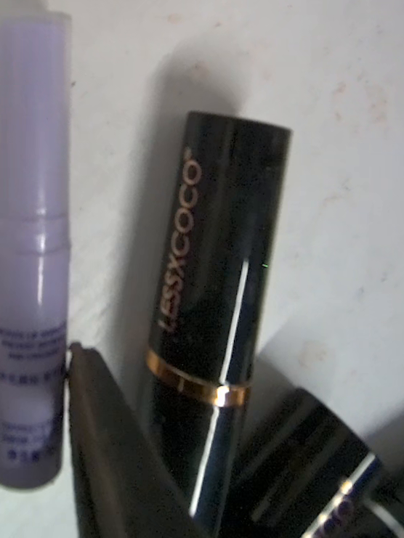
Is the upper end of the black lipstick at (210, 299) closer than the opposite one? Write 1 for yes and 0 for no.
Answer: 1
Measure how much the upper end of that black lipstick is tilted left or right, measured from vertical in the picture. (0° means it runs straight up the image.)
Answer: 9° right
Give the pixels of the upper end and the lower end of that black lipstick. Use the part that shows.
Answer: (239, 118) and (174, 516)
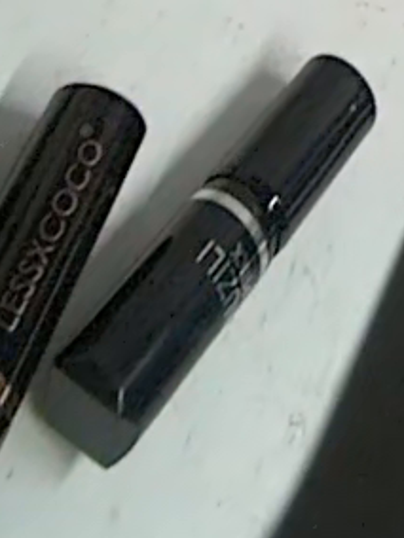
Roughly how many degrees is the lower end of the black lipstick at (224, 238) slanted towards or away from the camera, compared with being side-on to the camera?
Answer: 29° towards the camera
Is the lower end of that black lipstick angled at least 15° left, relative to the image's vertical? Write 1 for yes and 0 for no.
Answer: 1
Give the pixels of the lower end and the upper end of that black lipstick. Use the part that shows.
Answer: (66, 432) and (359, 73)
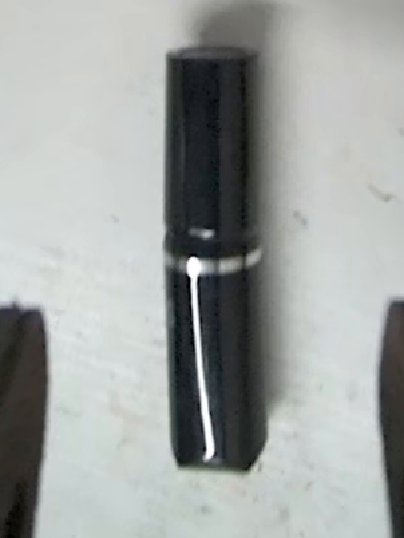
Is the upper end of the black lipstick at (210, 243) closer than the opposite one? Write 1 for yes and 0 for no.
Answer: 1
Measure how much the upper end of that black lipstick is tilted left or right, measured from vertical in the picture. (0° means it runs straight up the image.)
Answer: 1° left
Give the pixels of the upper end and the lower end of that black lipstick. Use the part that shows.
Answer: (208, 48) and (212, 470)
